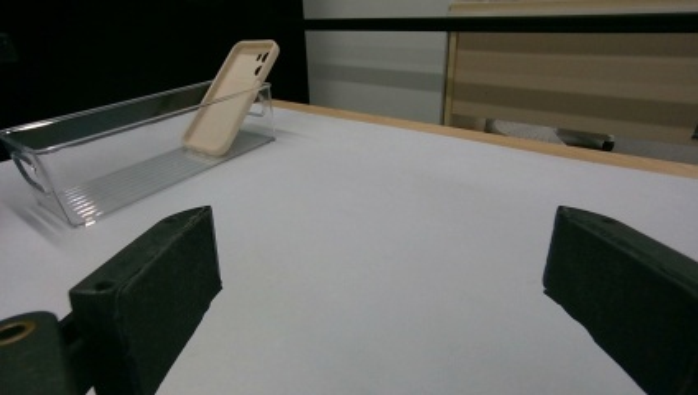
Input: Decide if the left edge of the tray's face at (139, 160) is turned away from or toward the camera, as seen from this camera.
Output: toward the camera
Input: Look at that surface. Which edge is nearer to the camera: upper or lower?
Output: the upper edge
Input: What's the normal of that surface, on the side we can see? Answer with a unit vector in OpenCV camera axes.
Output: x=0.84, y=0.24, z=-0.48
